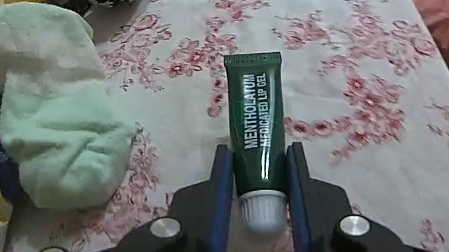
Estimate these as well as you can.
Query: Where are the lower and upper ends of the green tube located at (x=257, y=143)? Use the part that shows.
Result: (x=265, y=233) and (x=249, y=53)
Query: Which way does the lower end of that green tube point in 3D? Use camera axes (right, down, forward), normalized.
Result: x=0.02, y=0.82, z=-0.57
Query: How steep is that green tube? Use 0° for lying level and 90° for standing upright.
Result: 0°
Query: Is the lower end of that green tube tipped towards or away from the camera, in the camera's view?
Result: towards
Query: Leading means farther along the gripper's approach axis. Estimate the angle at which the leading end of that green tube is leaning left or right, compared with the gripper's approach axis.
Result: left by 5°
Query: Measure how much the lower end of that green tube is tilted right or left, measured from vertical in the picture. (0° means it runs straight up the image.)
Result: right by 5°
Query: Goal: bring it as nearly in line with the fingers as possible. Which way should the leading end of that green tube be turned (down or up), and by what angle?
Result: turn it down by 32°
